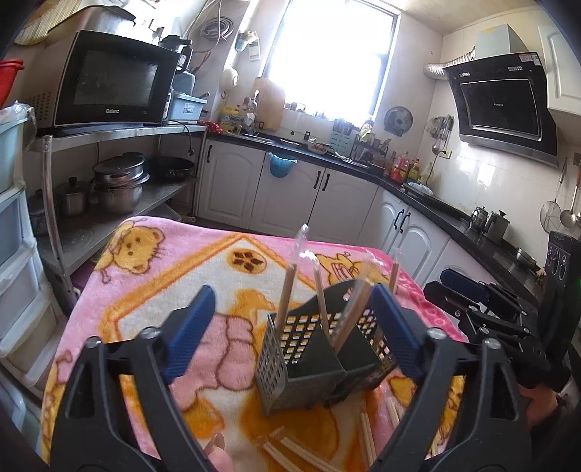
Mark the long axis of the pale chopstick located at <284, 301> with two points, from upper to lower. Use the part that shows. <292, 263> and <277, 338>
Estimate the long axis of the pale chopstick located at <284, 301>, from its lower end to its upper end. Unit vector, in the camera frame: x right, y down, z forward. x=0.17, y=-0.94, z=-0.30
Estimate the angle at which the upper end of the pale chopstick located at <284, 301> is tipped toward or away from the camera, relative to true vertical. away by 7°
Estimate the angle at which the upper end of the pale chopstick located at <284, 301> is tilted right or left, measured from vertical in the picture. right by 11°
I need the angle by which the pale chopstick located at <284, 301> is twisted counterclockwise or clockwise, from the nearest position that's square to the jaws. clockwise by 9°
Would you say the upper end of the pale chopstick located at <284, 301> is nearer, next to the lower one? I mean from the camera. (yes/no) yes
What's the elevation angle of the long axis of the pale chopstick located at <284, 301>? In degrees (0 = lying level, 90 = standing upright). 80°
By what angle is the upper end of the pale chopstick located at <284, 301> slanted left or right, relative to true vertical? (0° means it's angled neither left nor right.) left by 7°
